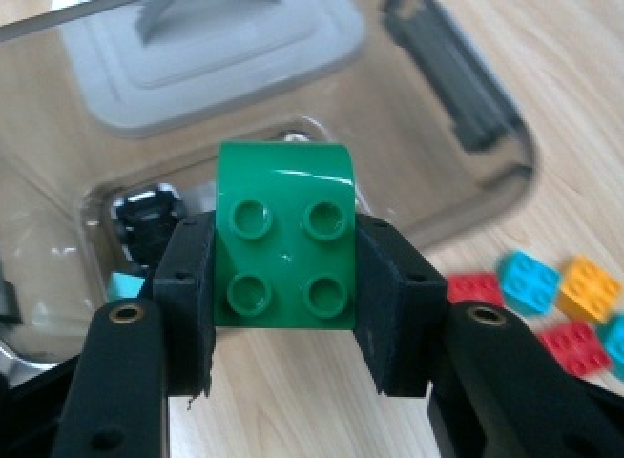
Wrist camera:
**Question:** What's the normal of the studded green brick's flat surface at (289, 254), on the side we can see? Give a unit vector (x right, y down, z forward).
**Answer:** [0.13, -0.06, -0.99]

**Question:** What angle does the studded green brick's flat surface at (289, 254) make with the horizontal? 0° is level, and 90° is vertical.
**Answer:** 16°.

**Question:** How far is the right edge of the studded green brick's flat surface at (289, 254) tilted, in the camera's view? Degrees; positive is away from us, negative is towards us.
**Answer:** 4

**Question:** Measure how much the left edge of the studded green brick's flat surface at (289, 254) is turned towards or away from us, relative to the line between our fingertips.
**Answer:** Away by 3°.

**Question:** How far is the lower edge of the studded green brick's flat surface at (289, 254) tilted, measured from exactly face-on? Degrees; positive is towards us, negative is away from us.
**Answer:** 0

